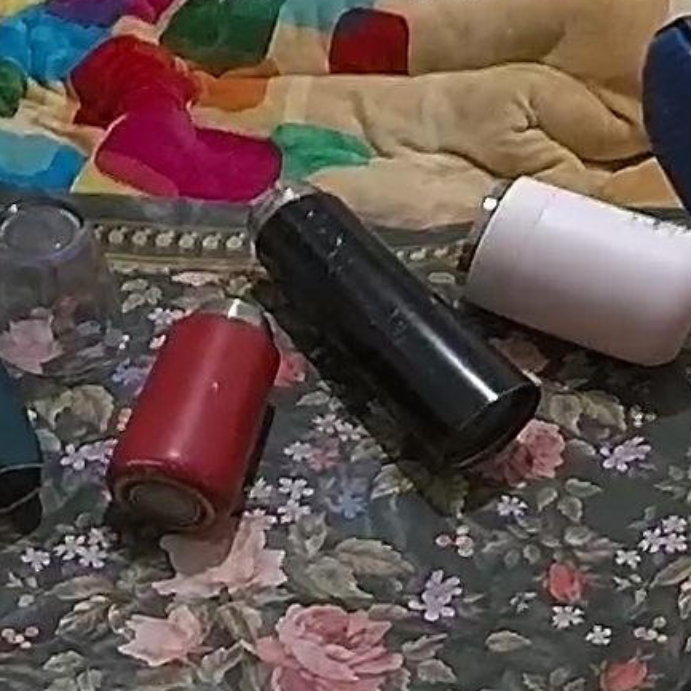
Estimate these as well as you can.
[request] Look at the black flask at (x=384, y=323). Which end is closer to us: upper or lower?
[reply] The lower end.
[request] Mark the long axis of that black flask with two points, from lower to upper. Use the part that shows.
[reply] (x=505, y=444) and (x=267, y=195)
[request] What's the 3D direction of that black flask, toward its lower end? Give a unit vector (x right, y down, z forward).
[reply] x=0.54, y=0.65, z=-0.53
